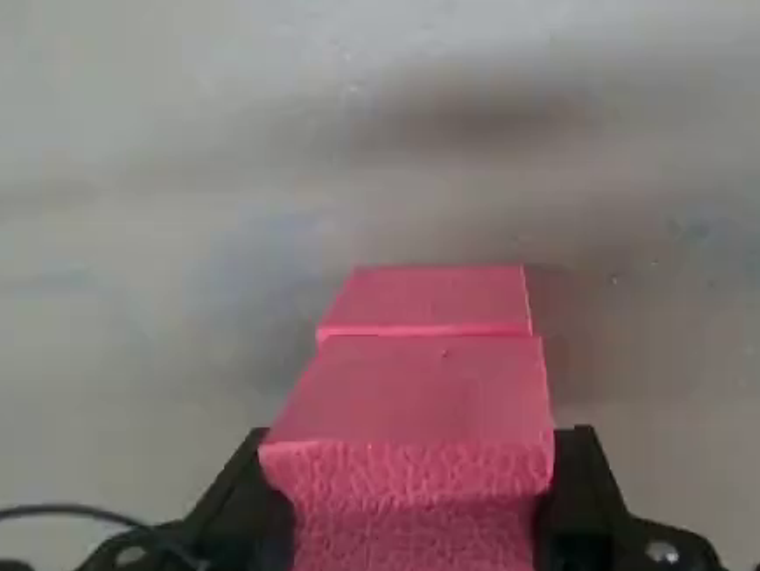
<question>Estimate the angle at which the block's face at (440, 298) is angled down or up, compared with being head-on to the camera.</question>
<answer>up by 71°</answer>
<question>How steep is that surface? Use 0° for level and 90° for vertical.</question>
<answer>90°</answer>
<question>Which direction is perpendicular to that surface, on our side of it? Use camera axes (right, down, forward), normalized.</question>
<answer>(-0.07, -0.95, -0.30)</answer>
